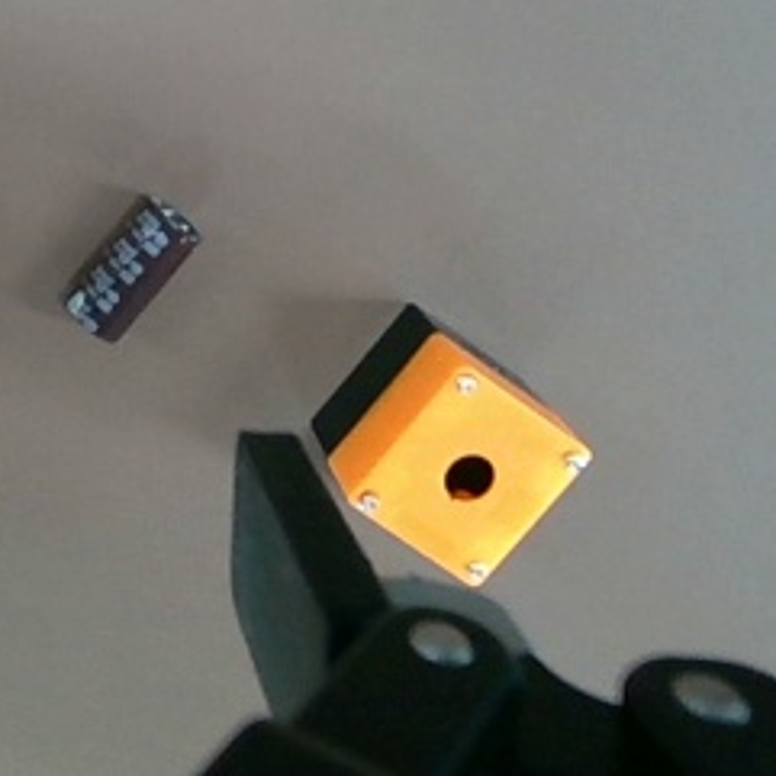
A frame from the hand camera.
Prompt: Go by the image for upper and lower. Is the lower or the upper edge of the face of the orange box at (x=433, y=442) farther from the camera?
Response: The lower edge

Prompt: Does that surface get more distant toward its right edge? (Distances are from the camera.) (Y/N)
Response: Y

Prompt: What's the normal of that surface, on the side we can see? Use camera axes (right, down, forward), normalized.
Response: x=0.33, y=0.48, z=-0.81

